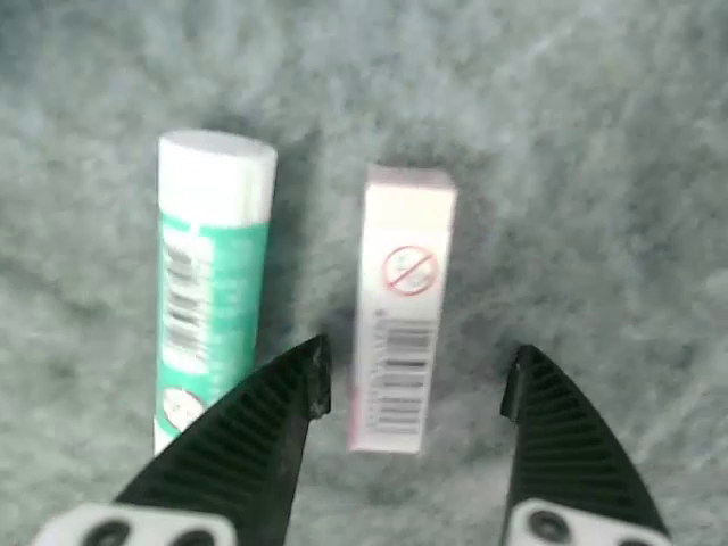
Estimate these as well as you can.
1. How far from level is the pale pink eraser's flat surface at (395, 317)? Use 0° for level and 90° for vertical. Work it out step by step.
Normal (right, down, forward): x=0.01, y=0.40, z=-0.92
Up: x=-0.01, y=0.39, z=-0.92
Result: 1 degree
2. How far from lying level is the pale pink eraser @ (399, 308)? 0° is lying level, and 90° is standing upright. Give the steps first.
Ends: upper (412, 167); lower (385, 454)
Axis, lower to upper (right, down, forward): x=0.05, y=-0.92, z=-0.40
Up: x=-0.01, y=0.39, z=-0.92
Result: 1 degree
